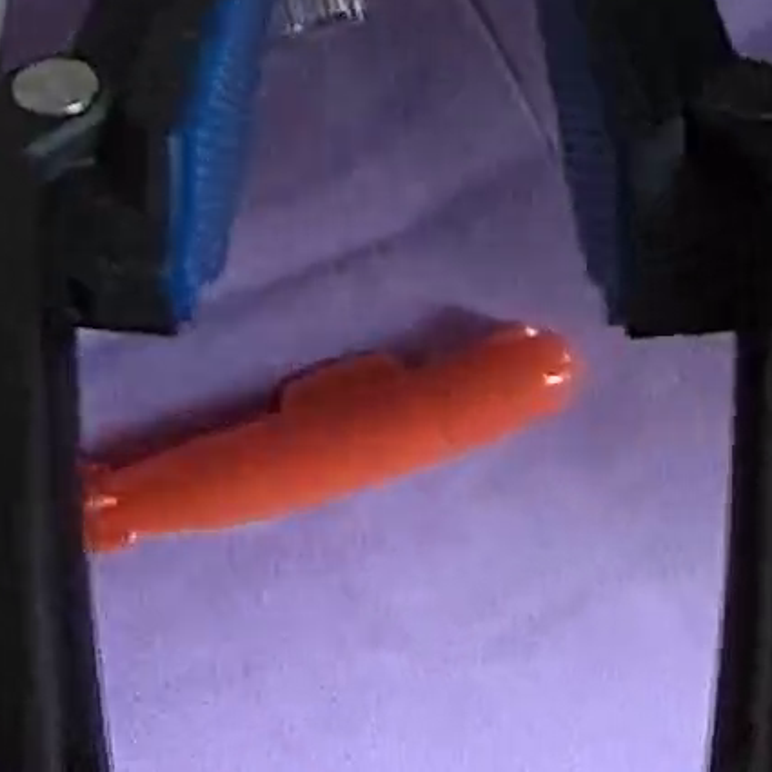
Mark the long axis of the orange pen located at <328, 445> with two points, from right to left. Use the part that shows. <572, 349> and <75, 514>
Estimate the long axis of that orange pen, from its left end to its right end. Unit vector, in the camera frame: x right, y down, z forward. (0.92, -0.38, -0.06)
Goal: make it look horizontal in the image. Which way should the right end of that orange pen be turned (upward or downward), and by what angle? turn it down by 18 degrees
